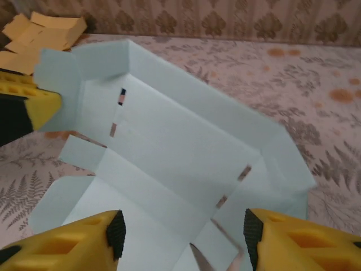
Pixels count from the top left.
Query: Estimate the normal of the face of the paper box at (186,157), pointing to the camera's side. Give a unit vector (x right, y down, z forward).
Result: [-0.44, 0.38, -0.81]
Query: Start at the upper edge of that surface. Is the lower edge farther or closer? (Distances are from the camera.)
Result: Farther.
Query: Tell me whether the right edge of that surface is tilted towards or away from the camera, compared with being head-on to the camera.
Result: Towards the camera.
